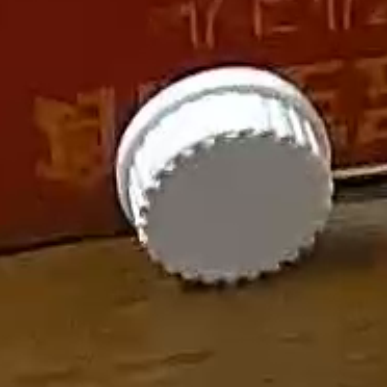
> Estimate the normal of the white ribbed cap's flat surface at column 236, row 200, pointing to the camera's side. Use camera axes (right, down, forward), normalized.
[0.19, 0.54, -0.82]
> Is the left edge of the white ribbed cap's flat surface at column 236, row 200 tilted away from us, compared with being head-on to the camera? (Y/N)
N
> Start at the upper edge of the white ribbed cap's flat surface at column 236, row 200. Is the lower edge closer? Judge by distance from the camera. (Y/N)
N
